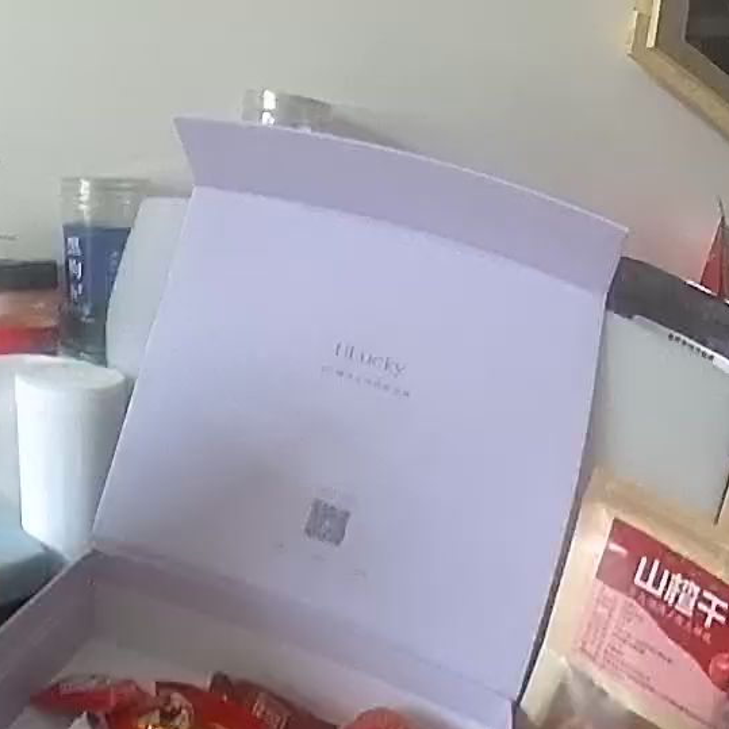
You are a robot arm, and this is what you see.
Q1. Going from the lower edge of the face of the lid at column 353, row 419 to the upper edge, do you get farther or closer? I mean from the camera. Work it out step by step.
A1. Normal (right, down, forward): [0.00, -0.38, -0.92]
Result: Farther

